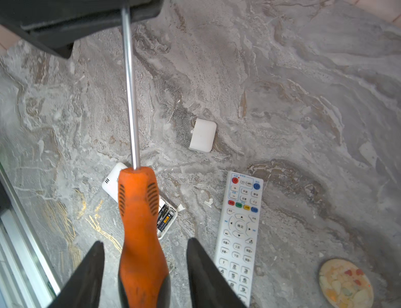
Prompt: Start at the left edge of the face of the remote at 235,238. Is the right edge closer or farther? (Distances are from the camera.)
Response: Farther.

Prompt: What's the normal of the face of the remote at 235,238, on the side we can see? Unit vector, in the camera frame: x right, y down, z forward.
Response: x=0.15, y=-0.30, z=-0.94

